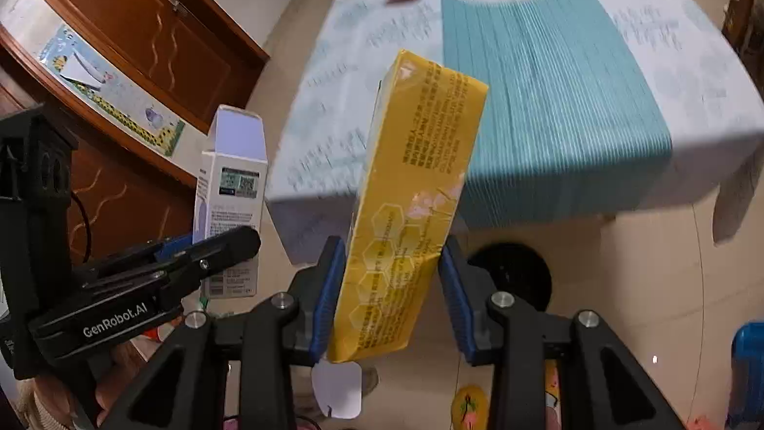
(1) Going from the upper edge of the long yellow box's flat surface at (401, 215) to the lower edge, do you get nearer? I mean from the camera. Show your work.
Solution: Normal (right, down, forward): [0.30, 0.31, -0.90]
Result: No.
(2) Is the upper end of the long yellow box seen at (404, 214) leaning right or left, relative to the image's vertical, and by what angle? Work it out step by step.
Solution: Ends: upper (439, 57); lower (365, 370)
Result: 13 degrees right.
